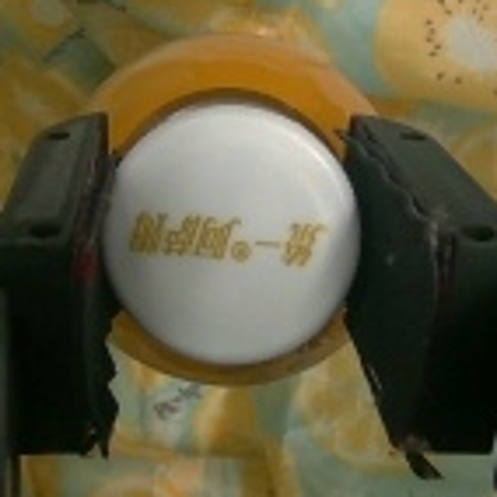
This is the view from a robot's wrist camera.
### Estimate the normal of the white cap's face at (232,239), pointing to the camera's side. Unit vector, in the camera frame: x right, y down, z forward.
x=0.07, y=0.18, z=-0.98

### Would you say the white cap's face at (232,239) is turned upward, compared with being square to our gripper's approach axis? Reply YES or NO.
YES

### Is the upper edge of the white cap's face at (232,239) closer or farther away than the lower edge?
Closer.

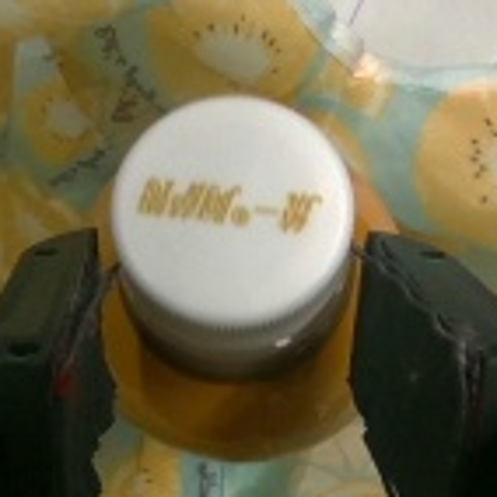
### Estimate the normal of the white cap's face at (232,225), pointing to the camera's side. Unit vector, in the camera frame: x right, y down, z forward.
x=0.03, y=-0.26, z=-0.97

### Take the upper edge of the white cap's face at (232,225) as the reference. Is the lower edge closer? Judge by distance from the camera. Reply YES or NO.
YES

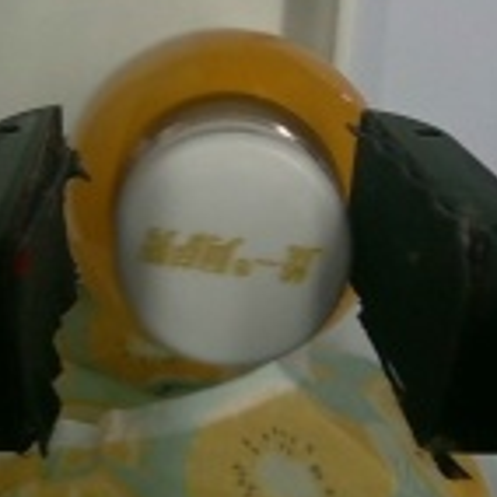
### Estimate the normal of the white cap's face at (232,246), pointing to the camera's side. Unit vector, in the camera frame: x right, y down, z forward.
x=0.10, y=0.31, z=-0.95

